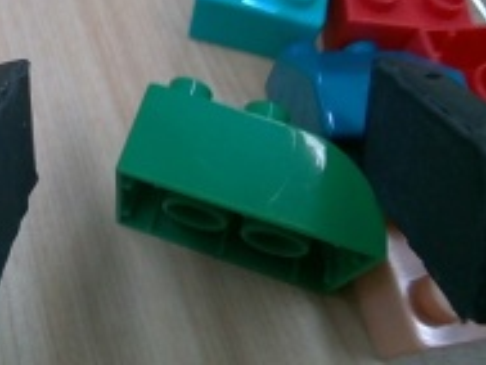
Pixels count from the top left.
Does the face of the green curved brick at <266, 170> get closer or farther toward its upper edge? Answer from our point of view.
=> Farther
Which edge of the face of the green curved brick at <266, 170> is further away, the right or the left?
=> Right
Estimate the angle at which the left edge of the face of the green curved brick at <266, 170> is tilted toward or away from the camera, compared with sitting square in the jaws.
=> 2° toward
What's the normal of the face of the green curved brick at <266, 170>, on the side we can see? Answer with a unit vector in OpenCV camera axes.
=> (0.18, -0.31, -0.93)
